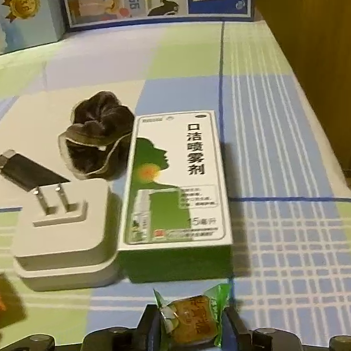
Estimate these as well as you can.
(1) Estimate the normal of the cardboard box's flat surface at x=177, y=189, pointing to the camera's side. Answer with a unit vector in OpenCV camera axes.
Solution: x=-0.09, y=-0.72, z=-0.68
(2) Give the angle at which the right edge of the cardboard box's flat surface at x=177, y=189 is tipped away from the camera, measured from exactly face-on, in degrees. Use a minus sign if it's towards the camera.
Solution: -7
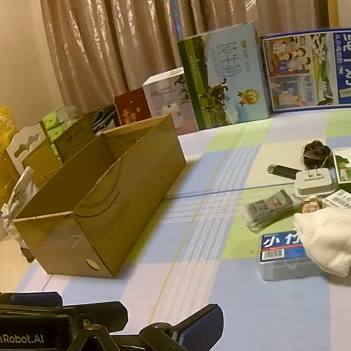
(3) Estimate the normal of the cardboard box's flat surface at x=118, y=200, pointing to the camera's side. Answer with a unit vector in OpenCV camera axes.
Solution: x=0.85, y=-0.08, z=-0.52
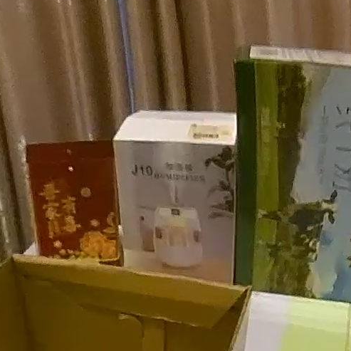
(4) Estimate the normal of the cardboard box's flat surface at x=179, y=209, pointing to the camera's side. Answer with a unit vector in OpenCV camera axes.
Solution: x=-0.17, y=0.35, z=-0.92
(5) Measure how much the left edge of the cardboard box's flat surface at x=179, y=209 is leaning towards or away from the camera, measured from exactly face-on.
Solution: 11° away
